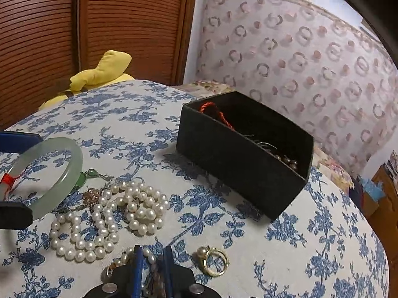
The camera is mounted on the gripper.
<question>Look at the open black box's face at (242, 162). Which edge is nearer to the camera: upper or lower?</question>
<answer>The upper edge</answer>
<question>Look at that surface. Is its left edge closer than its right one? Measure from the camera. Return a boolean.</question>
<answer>False</answer>
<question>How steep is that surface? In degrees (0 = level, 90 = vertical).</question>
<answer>89°</answer>
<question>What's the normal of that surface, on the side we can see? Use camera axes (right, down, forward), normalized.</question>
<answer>x=-0.57, y=0.38, z=-0.73</answer>
